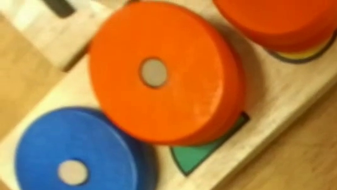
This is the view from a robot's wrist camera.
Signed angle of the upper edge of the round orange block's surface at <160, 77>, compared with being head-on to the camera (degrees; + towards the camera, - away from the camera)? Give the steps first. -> Normal (right, down, forward): x=-0.45, y=-0.09, z=-0.89
Result: -7
